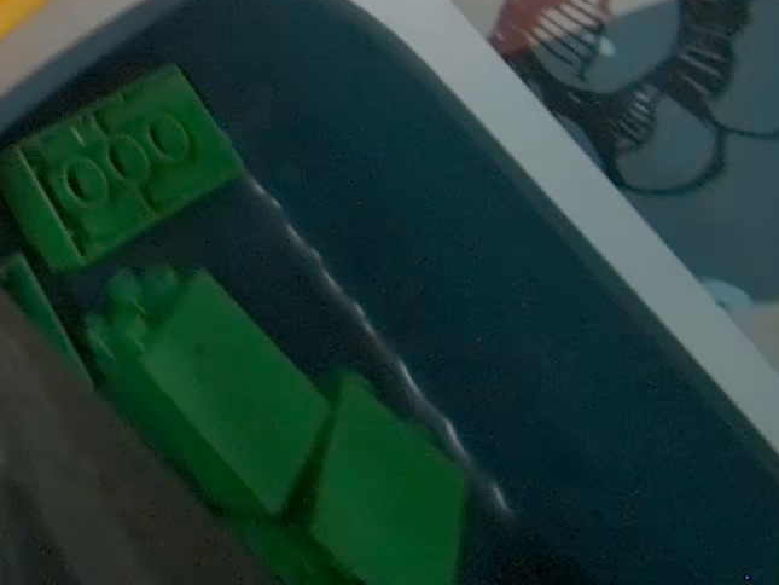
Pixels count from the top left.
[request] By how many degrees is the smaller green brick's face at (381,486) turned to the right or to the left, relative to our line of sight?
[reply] Right by 44 degrees.
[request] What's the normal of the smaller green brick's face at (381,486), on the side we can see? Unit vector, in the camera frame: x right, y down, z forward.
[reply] (0.70, -0.18, -0.69)
